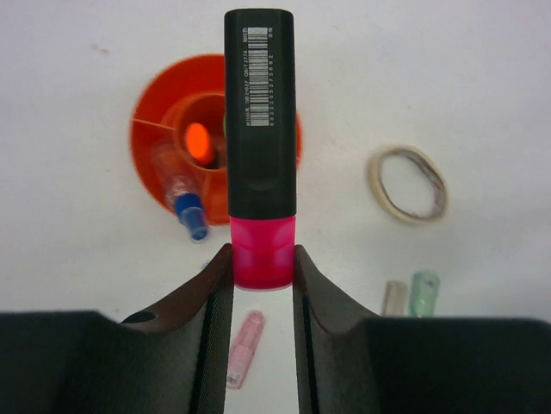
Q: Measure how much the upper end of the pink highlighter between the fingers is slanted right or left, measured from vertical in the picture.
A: left by 1°
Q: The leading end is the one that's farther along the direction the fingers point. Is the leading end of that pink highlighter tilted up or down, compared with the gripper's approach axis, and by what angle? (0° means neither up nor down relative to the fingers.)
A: up by 56°
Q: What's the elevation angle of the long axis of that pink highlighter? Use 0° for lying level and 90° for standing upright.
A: 15°
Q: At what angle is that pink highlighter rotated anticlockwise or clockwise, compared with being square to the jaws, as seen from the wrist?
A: anticlockwise by 1°
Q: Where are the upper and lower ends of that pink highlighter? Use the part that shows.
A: x=258, y=9 and x=262, y=289
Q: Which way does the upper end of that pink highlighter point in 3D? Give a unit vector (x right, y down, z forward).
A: (0.00, -0.97, -0.24)
